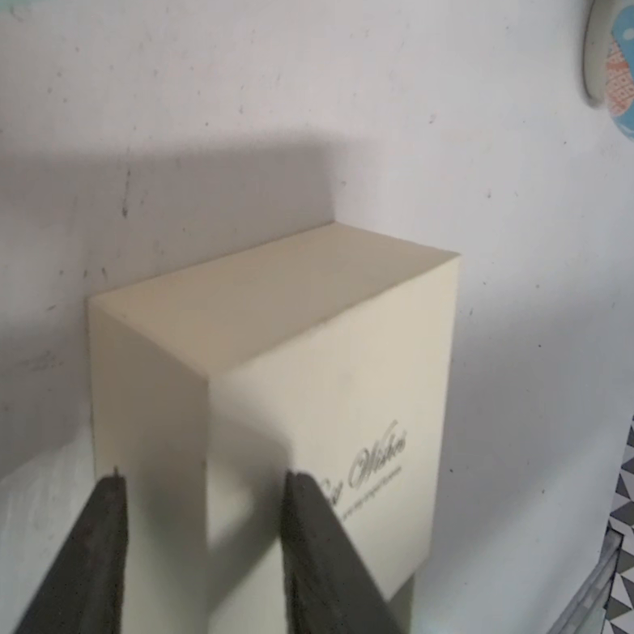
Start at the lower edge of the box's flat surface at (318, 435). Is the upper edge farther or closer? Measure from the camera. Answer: closer
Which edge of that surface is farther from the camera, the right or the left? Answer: the right edge
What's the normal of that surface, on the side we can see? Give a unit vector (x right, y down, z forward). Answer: [0.78, 0.32, -0.53]
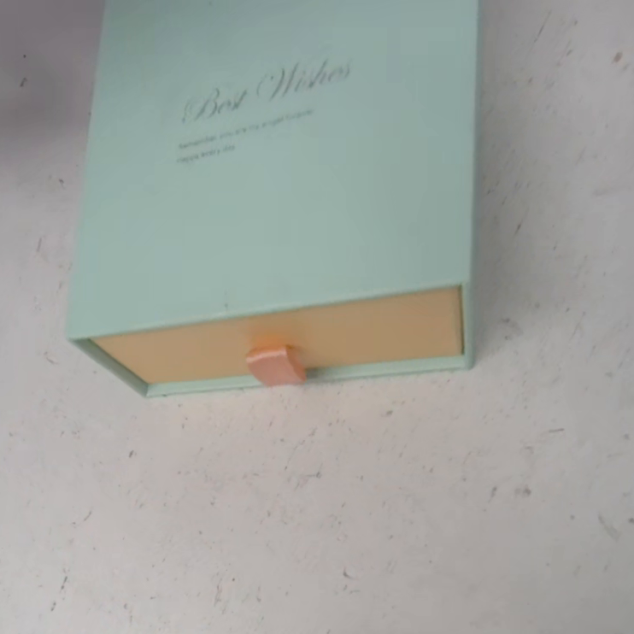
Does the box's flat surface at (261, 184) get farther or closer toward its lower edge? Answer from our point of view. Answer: closer
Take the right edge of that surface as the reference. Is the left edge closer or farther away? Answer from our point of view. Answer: farther away
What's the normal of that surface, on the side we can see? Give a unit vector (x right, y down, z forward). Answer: [-0.22, -0.48, -0.85]
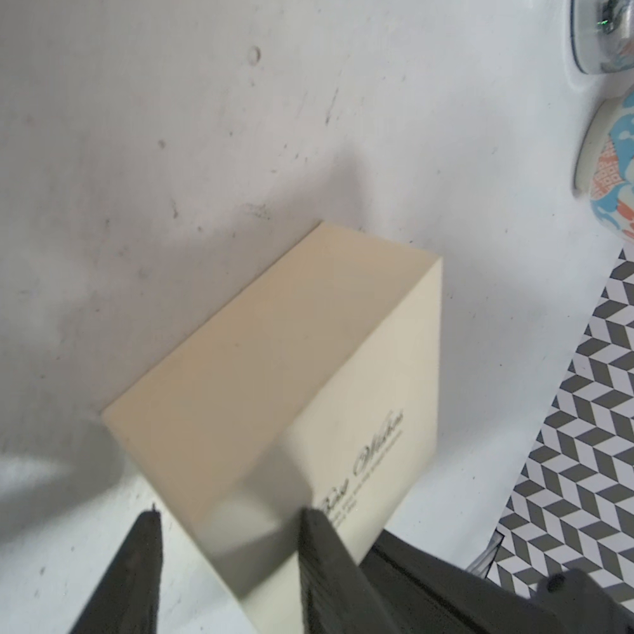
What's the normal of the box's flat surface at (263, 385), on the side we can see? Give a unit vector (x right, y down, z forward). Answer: [-0.04, -0.64, -0.77]
